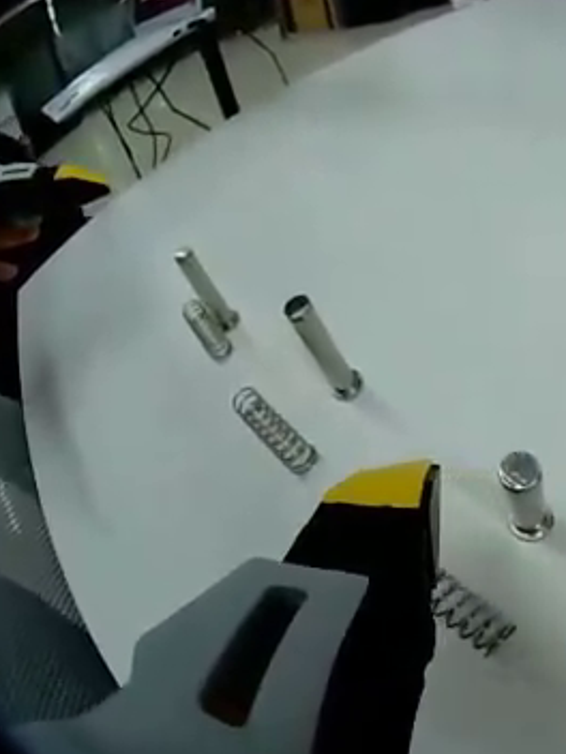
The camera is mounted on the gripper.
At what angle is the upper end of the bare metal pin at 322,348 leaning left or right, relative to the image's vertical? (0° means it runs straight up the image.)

left by 33°

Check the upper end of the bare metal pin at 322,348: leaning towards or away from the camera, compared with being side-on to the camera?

towards

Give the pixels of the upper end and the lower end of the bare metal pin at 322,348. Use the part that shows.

291,298 and 355,396

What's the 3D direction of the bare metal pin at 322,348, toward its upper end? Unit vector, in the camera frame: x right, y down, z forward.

x=-0.45, y=-0.54, z=-0.71

